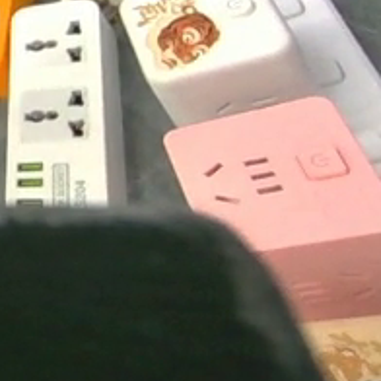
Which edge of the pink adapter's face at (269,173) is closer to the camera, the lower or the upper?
Lower.

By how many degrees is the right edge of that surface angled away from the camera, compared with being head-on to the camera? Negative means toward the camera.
-14

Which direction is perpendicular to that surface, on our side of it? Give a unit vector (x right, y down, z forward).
(-0.25, -0.48, -0.84)

